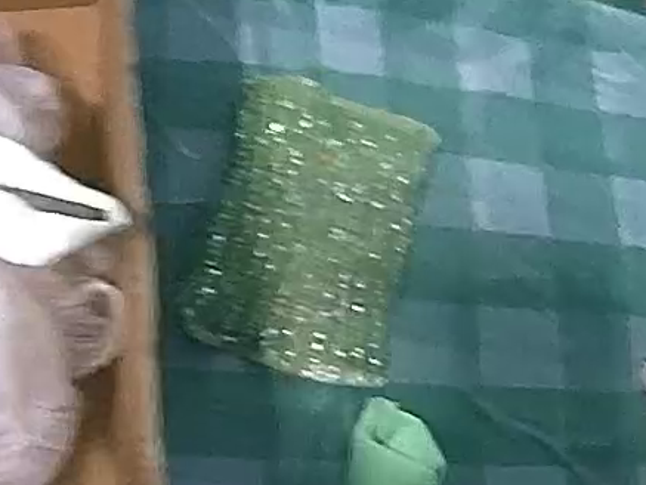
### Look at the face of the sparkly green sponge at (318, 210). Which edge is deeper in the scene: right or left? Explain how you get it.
Normal (right, down, forward): [0.27, -0.26, -0.93]
Result: the right edge

